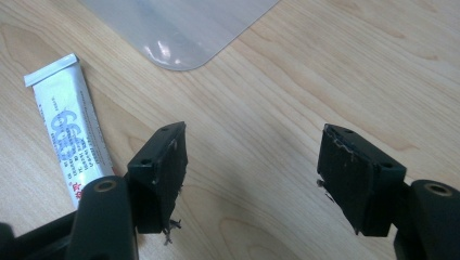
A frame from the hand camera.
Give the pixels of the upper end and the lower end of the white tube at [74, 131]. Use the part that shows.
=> [49, 55] and [96, 200]
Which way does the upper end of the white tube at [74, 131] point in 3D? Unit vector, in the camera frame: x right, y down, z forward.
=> [-0.50, -0.79, 0.37]
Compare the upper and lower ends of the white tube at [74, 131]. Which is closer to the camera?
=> The lower end.
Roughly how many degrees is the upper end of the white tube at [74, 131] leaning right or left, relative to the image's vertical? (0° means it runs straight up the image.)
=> Left by 18 degrees.
